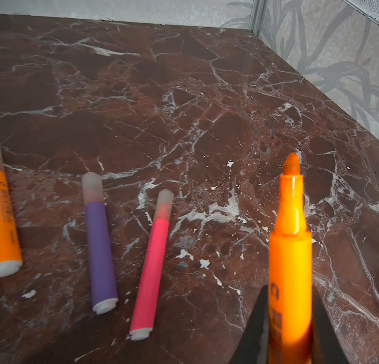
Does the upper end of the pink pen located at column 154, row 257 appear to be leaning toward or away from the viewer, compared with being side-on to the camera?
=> away from the viewer
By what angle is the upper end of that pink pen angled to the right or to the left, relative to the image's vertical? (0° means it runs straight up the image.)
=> 10° to the right
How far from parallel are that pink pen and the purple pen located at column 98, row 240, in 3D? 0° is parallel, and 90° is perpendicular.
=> 19°
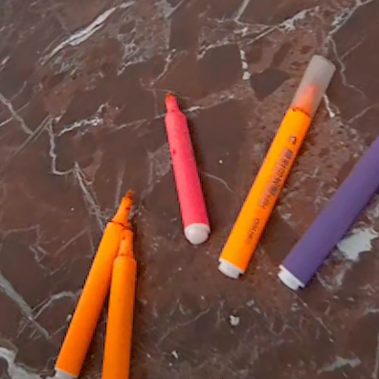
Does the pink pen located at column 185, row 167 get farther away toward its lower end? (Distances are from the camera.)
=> nope
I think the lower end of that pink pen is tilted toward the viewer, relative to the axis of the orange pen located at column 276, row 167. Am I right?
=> yep
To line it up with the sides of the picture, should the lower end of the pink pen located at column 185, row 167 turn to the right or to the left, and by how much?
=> turn it 12° to the left
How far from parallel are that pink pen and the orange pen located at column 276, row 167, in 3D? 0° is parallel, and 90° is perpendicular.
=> 46°
